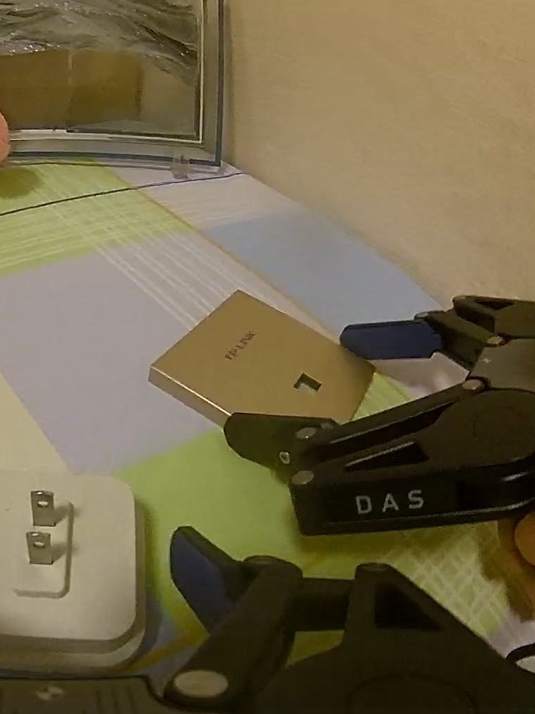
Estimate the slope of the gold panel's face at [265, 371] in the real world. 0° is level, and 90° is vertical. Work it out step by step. Normal (right, down, forward): (0.29, -0.72, -0.63)
Up: (0.28, -0.73, -0.62)
Result: 1 degree.
